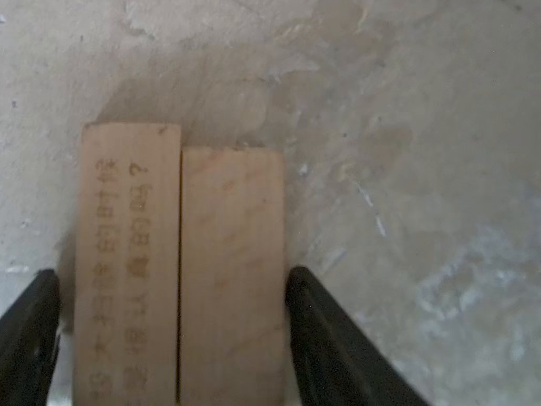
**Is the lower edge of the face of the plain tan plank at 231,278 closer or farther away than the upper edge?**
Farther away

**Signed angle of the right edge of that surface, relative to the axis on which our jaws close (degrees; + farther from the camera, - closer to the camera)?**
-1

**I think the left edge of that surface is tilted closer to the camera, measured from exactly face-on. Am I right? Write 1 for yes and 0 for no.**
1

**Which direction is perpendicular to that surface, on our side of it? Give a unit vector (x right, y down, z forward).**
(0.26, 0.23, -0.94)

